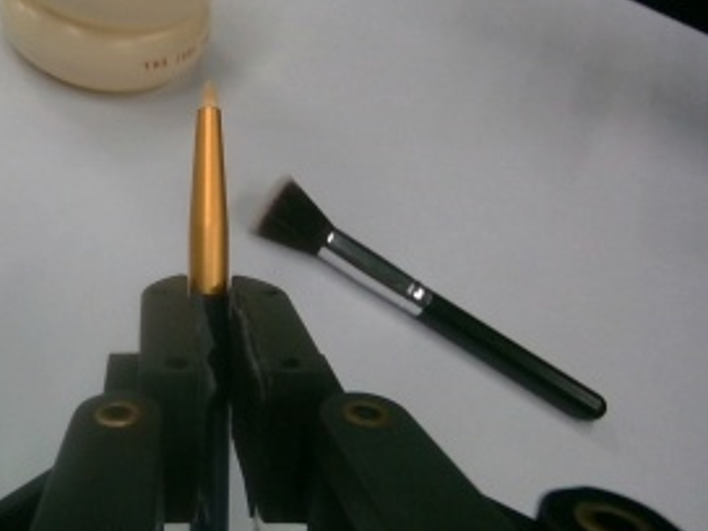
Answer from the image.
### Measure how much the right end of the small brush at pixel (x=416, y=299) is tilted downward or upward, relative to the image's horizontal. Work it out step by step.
Ends: right (x=600, y=417); left (x=268, y=205)
Result: 33 deg down

